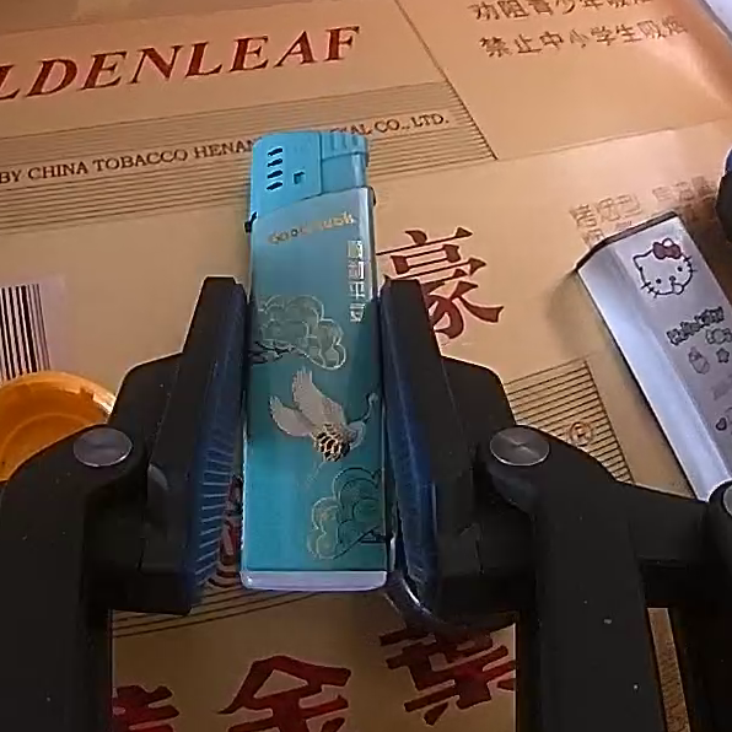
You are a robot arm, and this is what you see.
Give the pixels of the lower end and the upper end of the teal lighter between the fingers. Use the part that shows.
(313, 591) and (311, 132)
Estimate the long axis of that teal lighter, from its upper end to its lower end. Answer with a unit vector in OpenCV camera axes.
x=0.04, y=0.95, z=-0.32
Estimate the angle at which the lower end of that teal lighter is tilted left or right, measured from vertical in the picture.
0 degrees
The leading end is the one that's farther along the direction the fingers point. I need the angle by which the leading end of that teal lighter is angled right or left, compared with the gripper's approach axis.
0 degrees
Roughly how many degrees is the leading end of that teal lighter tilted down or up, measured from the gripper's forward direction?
Up by 36 degrees
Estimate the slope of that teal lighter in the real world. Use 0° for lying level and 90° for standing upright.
4 degrees
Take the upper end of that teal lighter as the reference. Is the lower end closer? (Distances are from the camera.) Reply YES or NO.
YES
